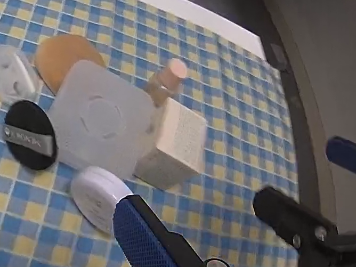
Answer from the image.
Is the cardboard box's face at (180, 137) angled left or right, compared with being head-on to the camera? Right
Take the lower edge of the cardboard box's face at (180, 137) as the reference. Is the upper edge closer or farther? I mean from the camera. Farther
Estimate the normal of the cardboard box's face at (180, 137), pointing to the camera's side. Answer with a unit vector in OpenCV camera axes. x=0.56, y=-0.41, z=-0.72
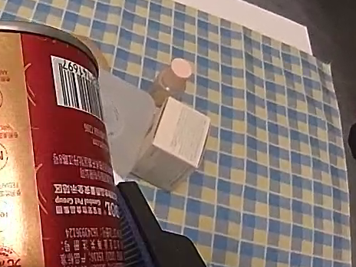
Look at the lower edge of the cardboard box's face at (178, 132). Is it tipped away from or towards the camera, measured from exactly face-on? Towards
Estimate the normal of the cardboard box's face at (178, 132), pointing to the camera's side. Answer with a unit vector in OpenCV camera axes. x=0.45, y=-0.47, z=-0.76
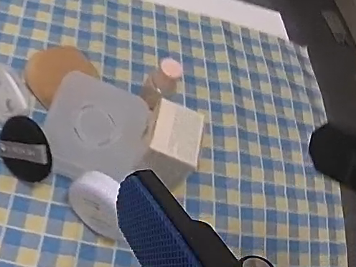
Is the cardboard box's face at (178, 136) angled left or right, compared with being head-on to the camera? Right
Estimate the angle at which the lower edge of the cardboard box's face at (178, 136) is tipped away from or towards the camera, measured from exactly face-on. 34° towards
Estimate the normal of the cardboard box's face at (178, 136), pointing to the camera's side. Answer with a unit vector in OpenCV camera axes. x=0.41, y=-0.51, z=-0.76
